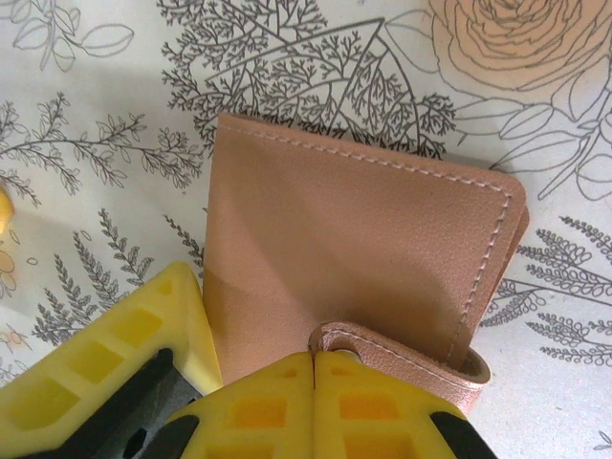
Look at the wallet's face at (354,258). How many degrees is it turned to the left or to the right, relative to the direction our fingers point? 20° left
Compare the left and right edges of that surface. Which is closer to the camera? right
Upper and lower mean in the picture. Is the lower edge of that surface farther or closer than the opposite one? farther
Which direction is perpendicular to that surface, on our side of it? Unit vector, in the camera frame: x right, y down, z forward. x=-0.34, y=0.28, z=-0.90
